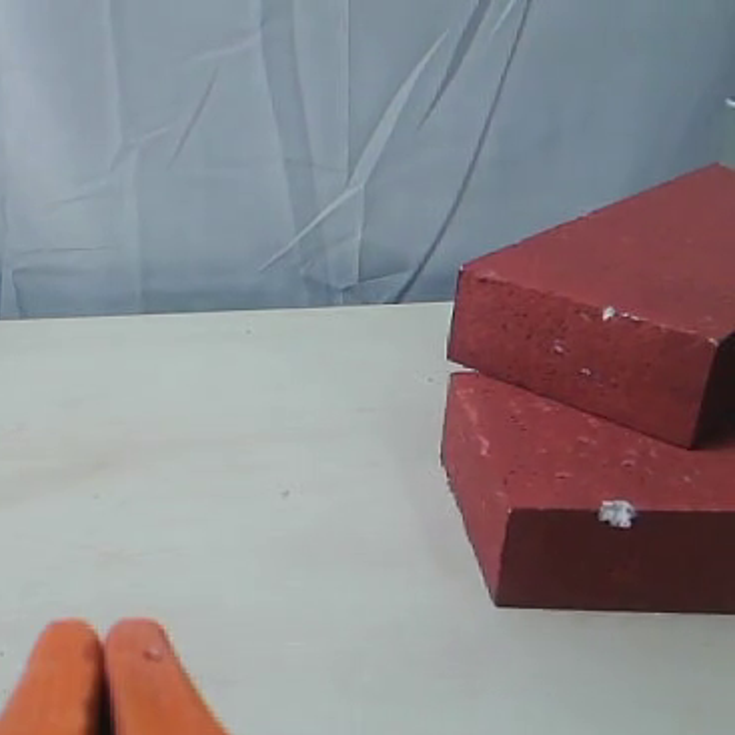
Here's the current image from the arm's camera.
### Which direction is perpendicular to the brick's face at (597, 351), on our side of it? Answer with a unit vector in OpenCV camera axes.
(-0.66, 0.25, -0.71)

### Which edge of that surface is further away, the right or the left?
Left

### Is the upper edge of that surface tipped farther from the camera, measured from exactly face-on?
No

